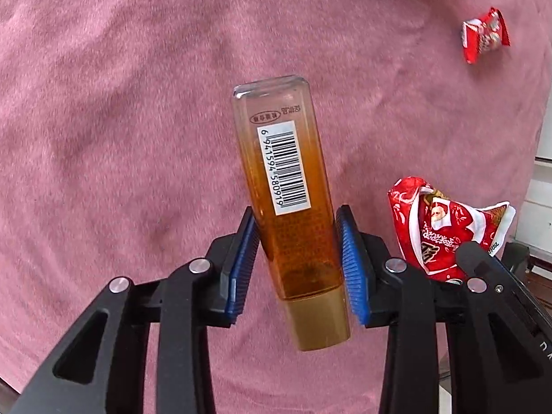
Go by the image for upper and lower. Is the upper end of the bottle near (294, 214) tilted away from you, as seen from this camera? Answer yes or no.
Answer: no
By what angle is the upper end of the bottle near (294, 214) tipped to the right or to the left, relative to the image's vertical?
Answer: 13 degrees to the left
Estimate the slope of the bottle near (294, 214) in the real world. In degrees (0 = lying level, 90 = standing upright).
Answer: 3 degrees
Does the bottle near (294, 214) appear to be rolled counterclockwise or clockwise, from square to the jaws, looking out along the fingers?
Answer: counterclockwise
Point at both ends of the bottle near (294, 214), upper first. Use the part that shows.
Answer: (265, 79) and (325, 347)
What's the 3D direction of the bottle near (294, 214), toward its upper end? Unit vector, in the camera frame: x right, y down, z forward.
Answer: [-0.22, -0.93, -0.31]
